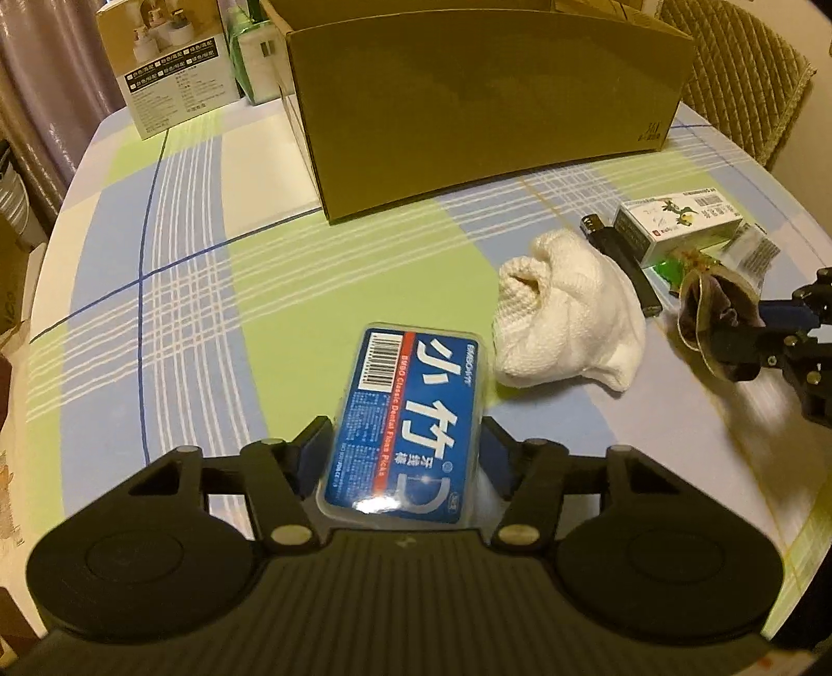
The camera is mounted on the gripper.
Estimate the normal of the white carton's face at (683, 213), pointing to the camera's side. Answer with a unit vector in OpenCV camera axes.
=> (-0.03, -0.52, -0.85)
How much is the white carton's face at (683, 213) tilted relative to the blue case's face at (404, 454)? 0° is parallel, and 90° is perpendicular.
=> 2 degrees
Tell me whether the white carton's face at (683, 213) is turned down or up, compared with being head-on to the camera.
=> up
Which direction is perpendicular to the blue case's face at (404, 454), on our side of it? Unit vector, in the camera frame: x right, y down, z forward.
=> (0.01, -0.52, -0.86)
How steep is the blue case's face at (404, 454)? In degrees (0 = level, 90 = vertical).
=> 1 degree
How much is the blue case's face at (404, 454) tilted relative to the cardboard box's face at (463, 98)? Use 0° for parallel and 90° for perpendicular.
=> 88 degrees
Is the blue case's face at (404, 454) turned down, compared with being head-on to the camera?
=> no
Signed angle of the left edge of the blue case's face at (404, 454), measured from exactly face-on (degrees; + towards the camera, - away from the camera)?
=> -1
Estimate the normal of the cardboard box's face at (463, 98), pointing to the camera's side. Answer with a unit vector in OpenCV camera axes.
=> (0.38, 0.81, -0.45)
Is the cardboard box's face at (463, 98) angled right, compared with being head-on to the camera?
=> yes
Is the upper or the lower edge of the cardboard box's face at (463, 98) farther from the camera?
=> lower
